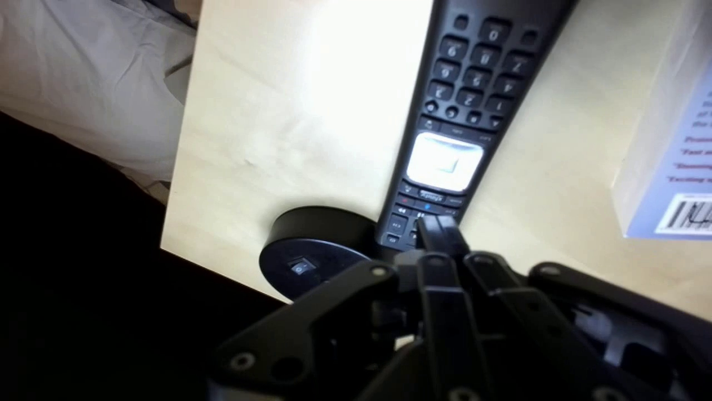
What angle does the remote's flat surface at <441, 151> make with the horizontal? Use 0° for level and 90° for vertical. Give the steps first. Normal (right, down, forward): [-0.27, 0.74, -0.62]
Up: [-0.23, 0.74, -0.63]
Result: 2°.
